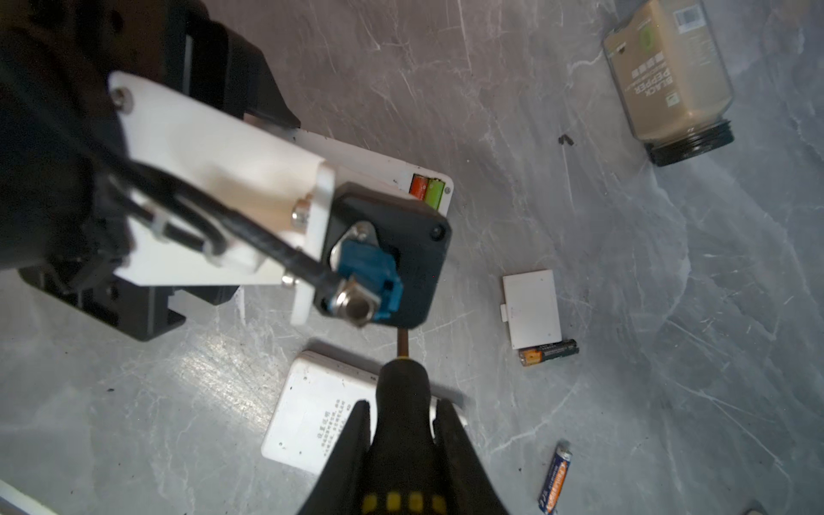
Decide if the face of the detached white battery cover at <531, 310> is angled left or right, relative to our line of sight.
right
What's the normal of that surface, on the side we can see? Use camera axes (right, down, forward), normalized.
[0.09, -0.01, -1.00]
